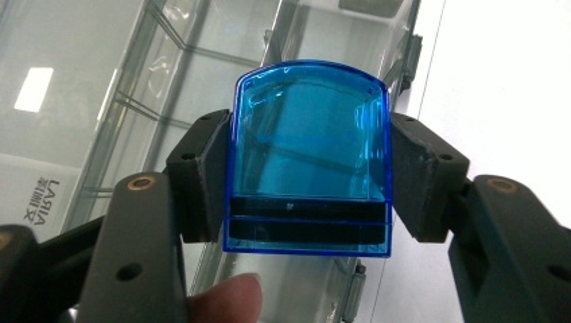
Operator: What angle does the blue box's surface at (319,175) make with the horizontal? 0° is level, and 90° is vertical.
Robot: 5 deg
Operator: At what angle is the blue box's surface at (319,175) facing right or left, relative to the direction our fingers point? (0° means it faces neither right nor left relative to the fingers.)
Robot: 2 deg right
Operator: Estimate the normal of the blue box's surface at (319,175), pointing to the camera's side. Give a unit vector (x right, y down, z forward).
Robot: (0.02, -0.16, -0.99)
